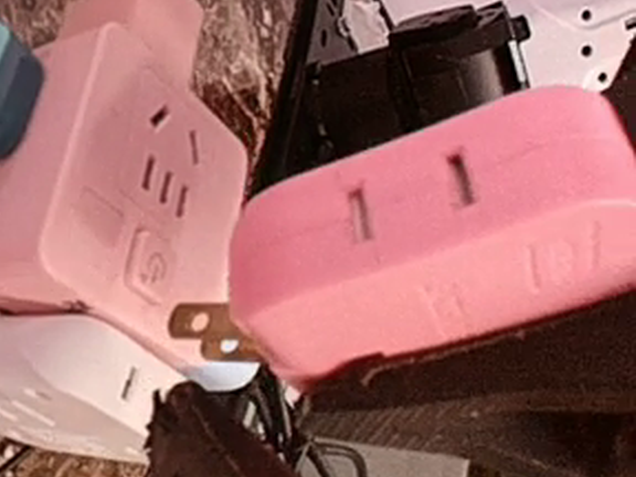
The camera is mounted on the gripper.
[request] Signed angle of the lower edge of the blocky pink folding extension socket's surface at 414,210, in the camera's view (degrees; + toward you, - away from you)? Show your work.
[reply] Normal (right, down, forward): x=-0.33, y=-0.40, z=-0.85
Result: 25
